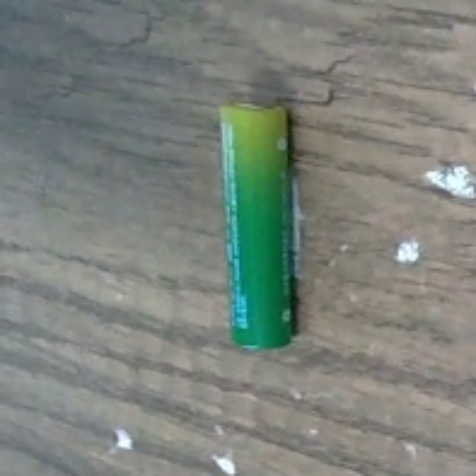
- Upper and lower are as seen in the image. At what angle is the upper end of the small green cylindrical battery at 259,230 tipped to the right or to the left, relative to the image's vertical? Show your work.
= Ends: upper 253,106; lower 265,349
Result: 3 deg left
